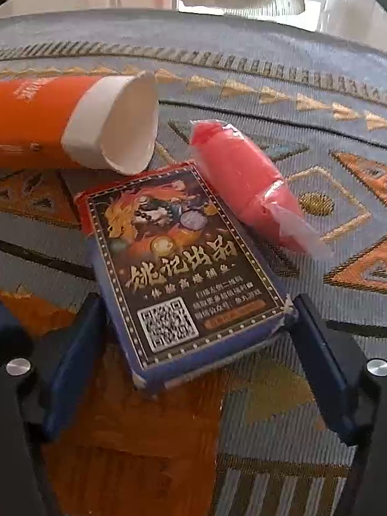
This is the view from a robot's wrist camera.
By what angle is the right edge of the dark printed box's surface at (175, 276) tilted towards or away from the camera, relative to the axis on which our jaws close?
towards by 1°
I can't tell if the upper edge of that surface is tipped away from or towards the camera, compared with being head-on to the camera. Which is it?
away
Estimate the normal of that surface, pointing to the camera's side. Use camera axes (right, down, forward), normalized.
(-0.03, -0.53, -0.85)
